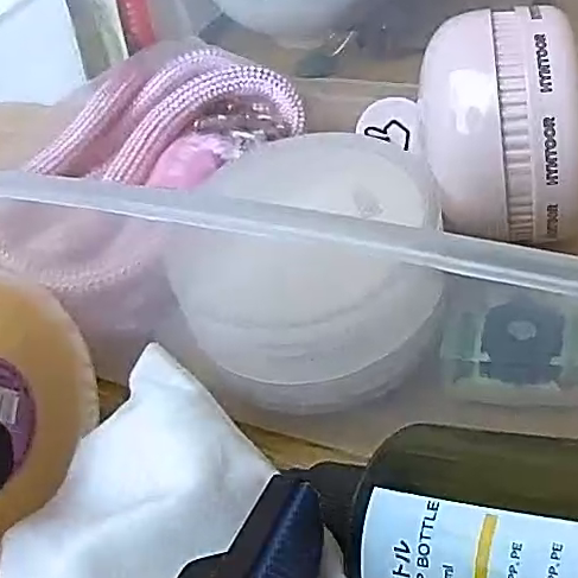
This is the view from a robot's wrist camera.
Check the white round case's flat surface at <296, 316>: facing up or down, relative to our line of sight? Down.
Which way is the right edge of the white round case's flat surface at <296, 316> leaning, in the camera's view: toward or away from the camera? Toward.
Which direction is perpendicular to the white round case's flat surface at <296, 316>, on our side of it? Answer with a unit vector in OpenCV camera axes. x=-0.43, y=0.76, z=-0.49
